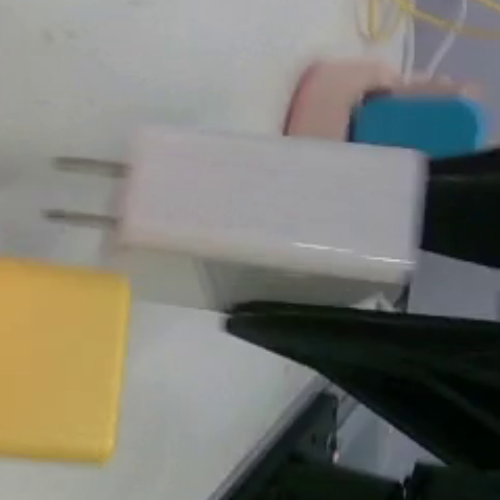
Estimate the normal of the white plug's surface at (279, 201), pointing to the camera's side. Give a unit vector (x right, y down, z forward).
(0.27, -0.27, -0.92)
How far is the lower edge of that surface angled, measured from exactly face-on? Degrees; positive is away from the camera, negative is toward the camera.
-20
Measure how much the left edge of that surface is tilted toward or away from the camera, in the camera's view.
Toward the camera by 18 degrees.
